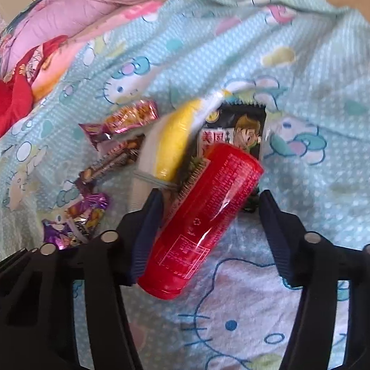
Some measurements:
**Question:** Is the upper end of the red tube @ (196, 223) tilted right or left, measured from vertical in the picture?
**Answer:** Right

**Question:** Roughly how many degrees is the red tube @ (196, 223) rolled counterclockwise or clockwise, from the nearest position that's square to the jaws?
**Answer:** Clockwise by 32°

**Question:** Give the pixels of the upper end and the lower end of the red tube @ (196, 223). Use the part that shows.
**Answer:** (238, 148) and (153, 295)

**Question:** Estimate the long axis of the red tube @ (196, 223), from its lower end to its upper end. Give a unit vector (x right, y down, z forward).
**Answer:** x=0.49, y=-0.87, z=-0.02

